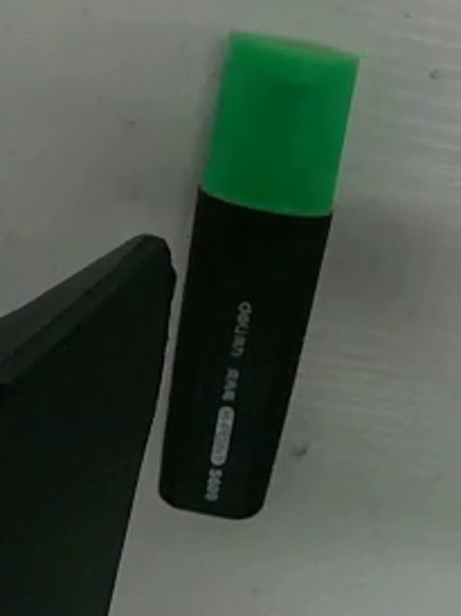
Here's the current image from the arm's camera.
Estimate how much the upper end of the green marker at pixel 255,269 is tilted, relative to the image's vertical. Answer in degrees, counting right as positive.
11
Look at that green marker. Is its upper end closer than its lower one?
Yep
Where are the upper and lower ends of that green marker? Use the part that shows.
299,41 and 208,515
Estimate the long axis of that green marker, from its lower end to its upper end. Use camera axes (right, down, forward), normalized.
(0.16, -0.90, -0.40)
